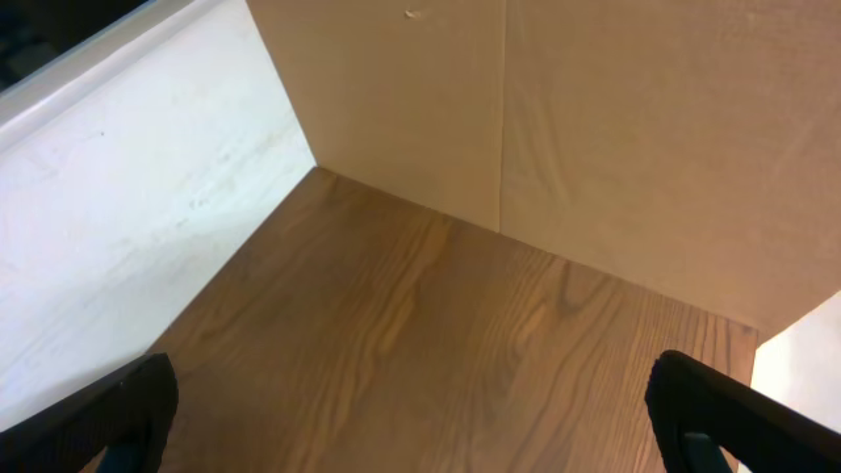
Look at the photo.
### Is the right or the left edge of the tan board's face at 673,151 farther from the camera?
left

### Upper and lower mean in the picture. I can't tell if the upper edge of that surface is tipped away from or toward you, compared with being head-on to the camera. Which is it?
toward

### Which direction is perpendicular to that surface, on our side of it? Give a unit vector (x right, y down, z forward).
x=-0.50, y=0.75, z=-0.44

